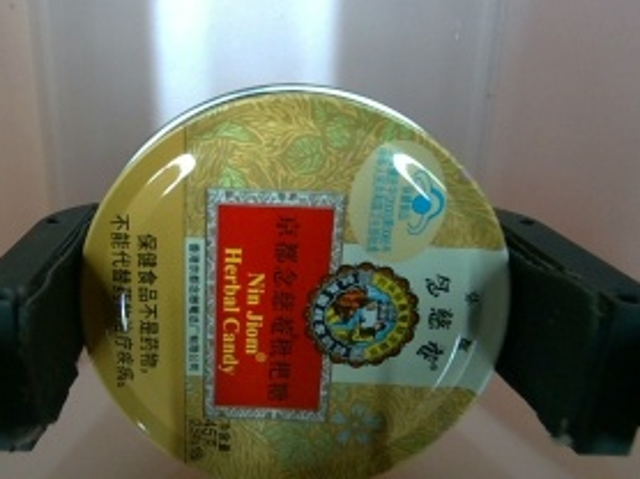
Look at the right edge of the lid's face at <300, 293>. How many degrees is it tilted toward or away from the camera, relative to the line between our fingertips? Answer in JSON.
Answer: {"direction": "toward", "degrees": 2}
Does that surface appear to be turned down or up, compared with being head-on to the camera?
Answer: Down.
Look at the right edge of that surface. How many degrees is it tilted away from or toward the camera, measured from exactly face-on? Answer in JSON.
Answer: {"direction": "away", "degrees": 6}
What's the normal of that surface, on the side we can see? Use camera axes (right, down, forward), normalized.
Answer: (0.14, 0.28, -0.95)
